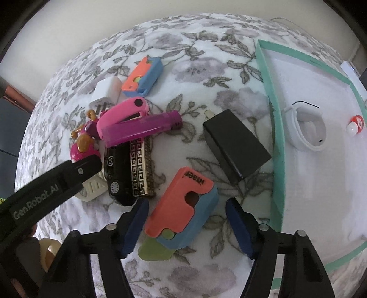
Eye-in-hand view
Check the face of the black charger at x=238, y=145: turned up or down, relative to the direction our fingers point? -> Up.
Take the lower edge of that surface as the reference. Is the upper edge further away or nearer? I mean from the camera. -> Further away.
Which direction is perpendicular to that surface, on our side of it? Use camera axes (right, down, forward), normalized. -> [-0.22, -0.37, -0.90]
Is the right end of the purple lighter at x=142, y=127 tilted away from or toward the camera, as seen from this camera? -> Away.
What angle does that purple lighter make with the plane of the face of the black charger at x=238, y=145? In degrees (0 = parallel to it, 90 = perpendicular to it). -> 30 degrees.
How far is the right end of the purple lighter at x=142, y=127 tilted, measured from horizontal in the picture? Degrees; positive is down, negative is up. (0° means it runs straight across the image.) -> -16
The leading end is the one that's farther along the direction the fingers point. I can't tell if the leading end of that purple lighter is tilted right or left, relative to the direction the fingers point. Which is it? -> Right.
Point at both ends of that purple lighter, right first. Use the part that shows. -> x=181, y=117 and x=103, y=139
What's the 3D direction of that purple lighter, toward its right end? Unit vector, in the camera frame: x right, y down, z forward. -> [0.82, -0.30, 0.48]
